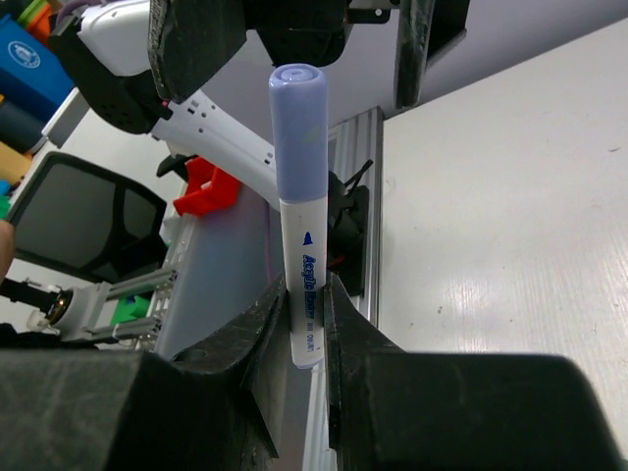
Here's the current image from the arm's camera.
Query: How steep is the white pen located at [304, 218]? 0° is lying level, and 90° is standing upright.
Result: 54°
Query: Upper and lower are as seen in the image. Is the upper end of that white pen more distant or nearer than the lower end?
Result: nearer
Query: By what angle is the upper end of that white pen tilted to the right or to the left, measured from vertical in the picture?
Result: to the left by 2°
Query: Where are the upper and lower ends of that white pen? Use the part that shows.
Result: [300, 64] and [308, 367]
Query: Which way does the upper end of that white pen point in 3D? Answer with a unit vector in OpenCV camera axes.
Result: x=-0.01, y=-0.74, z=-0.67
